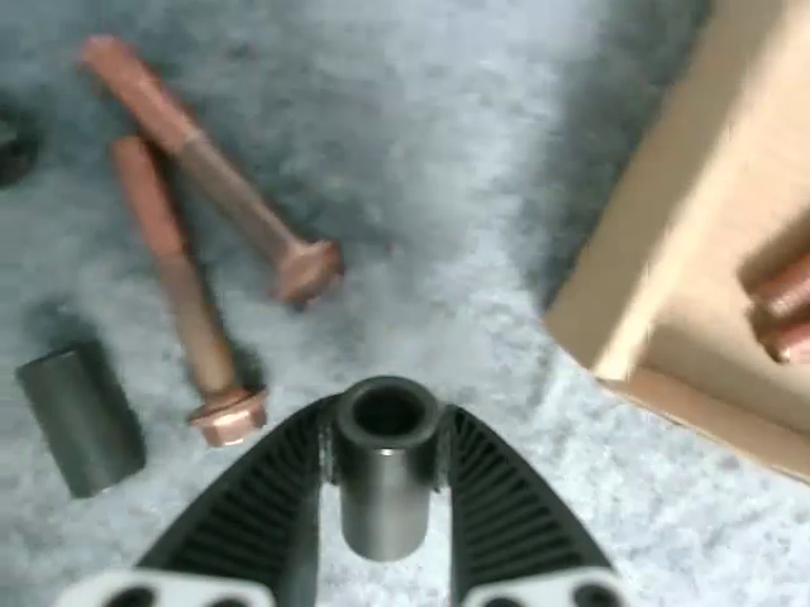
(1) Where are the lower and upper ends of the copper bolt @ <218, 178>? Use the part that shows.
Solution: <323, 294> and <91, 37>
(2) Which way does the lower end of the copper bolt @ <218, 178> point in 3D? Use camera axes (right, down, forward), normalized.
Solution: x=0.66, y=0.75, z=0.07
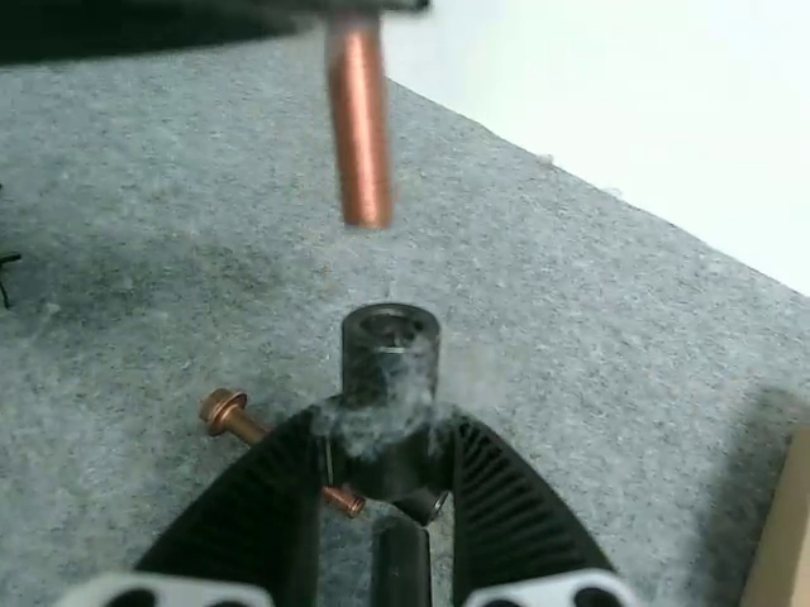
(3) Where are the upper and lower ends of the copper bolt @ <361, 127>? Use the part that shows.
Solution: <354, 13> and <368, 229>
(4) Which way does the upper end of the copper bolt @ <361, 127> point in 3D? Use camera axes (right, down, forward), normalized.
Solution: x=-0.05, y=-0.97, z=-0.22
